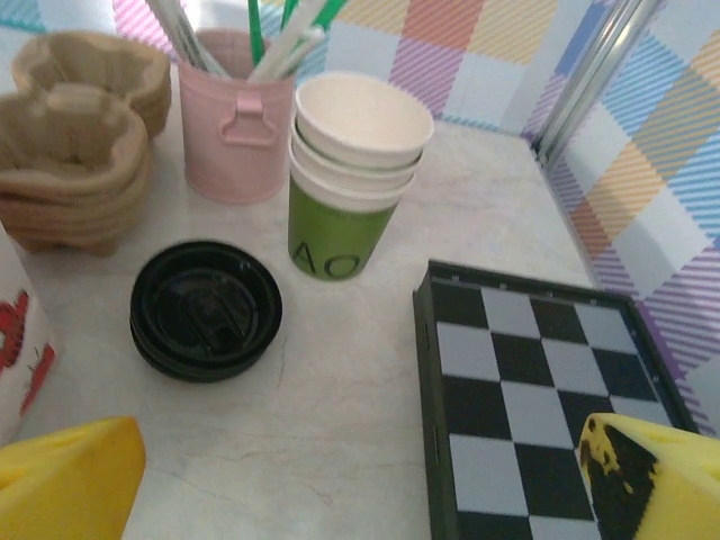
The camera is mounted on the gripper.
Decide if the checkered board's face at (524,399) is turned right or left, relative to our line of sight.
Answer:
Right
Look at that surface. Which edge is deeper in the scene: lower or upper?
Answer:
The upper edge
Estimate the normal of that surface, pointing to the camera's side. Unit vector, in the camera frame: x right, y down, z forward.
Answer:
x=0.22, y=-0.66, z=-0.72
